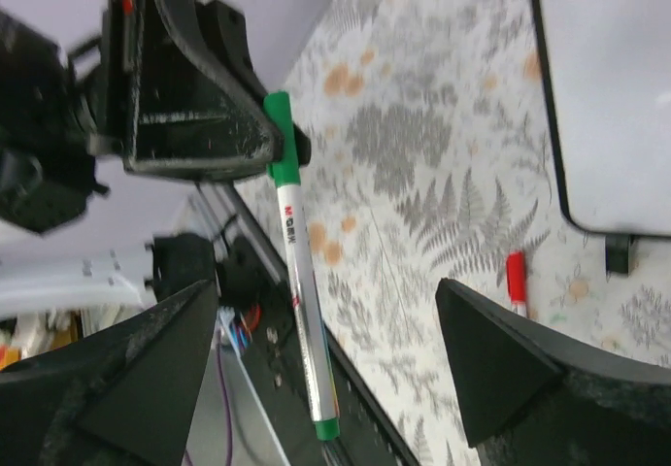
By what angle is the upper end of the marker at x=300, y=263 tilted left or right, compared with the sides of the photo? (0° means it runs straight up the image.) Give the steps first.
Ends: upper x=277, y=92; lower x=326, y=440
Result: 8 degrees left

